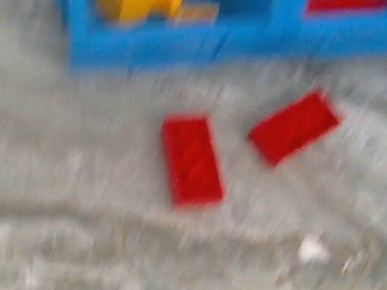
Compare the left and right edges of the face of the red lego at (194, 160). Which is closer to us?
Left.
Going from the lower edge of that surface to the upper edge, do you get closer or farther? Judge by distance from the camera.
Farther.
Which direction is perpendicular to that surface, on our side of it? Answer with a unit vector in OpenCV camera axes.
(0.25, -0.40, -0.88)
